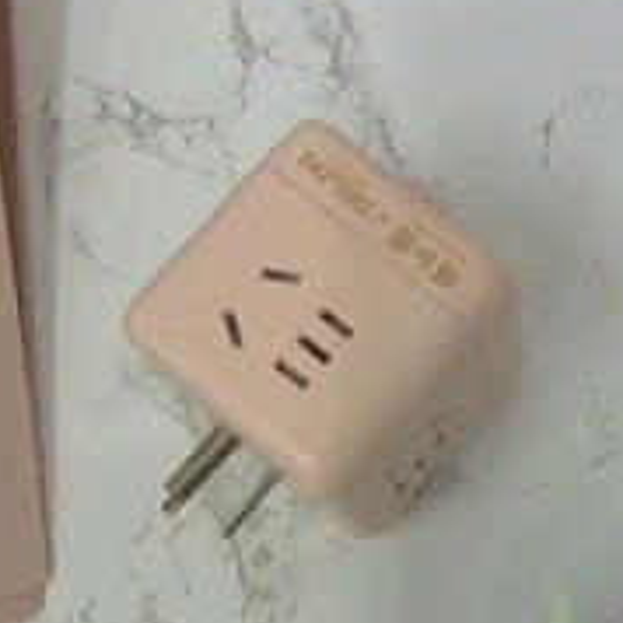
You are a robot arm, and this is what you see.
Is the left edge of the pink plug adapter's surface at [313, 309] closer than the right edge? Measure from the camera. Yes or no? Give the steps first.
Normal (right, down, forward): [-0.19, -0.32, -0.93]
Result: no
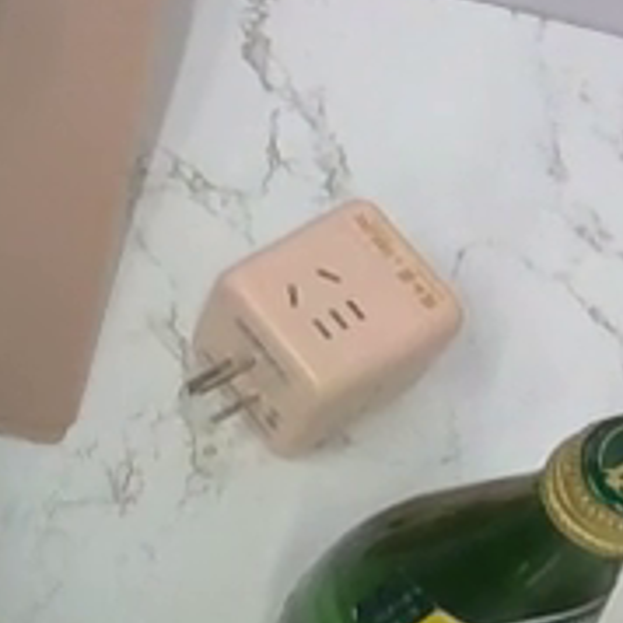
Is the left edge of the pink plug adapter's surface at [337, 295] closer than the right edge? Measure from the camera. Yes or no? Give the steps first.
Normal (right, down, forward): [0.22, -0.45, -0.87]
Result: yes
